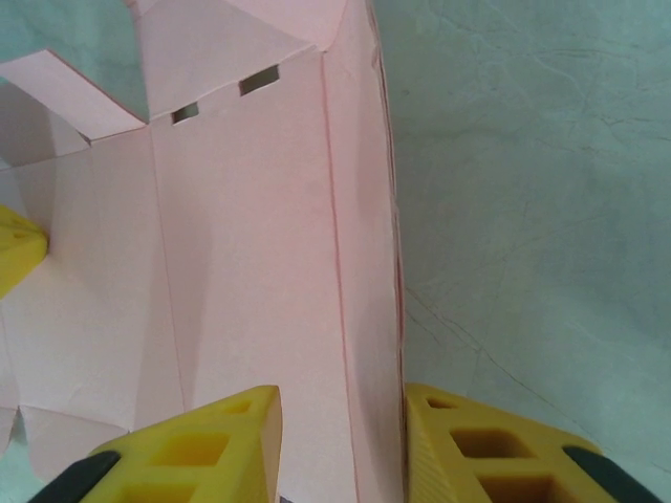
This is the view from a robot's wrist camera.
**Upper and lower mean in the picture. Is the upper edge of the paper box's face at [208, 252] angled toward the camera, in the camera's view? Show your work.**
Normal (right, down, forward): x=-0.44, y=0.12, z=-0.89
Result: Yes

